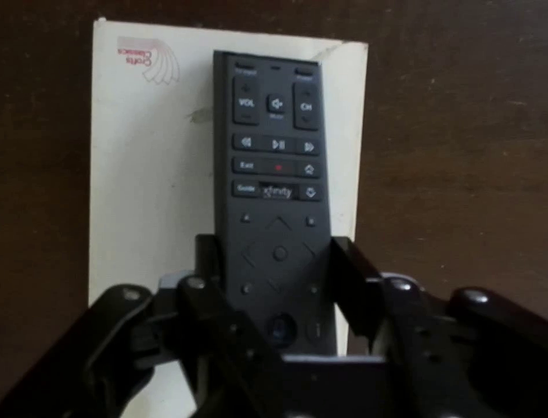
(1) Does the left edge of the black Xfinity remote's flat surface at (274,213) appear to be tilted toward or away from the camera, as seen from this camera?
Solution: toward the camera
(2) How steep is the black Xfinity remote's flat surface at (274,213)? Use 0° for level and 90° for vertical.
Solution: 17 deg
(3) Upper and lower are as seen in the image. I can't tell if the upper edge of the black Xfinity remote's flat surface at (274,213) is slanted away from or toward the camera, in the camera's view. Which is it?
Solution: away from the camera
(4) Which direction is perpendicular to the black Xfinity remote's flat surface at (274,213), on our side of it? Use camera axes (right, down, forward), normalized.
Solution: (0.38, -0.19, -0.91)
